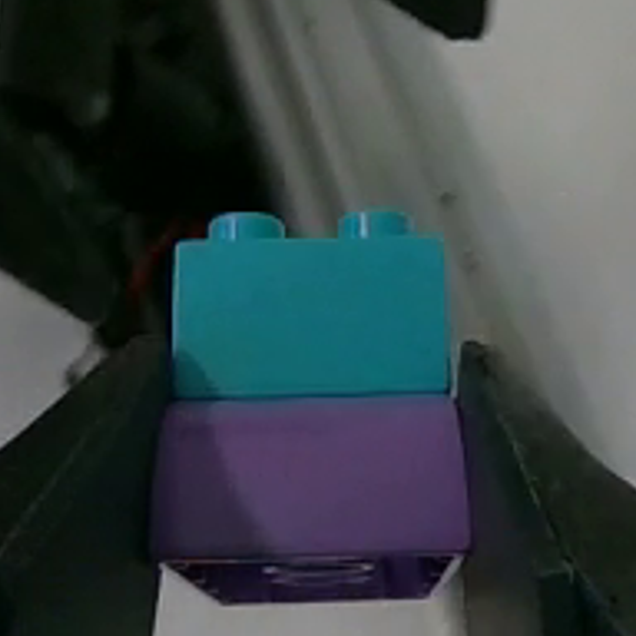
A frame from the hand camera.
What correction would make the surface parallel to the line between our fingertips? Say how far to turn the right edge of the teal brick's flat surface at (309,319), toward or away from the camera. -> 0°
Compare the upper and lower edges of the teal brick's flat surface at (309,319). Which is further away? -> upper
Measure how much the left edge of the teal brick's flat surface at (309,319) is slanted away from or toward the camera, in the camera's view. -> 3° away
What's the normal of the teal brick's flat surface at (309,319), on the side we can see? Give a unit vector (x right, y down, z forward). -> (-0.04, -0.38, -0.93)
